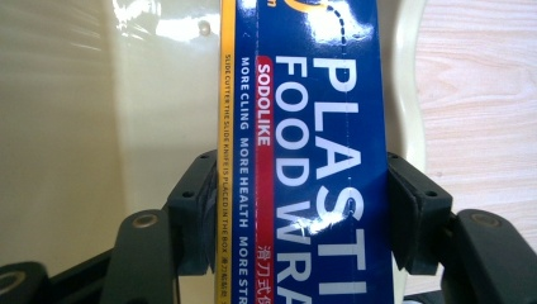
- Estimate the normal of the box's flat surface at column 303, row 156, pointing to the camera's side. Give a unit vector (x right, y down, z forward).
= (0.05, -0.10, -0.99)
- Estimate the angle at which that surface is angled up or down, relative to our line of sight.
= Up by 5 deg
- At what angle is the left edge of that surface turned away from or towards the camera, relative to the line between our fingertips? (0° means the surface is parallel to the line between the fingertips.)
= Towards the camera by 3 deg
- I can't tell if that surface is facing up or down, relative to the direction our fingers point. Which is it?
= Up
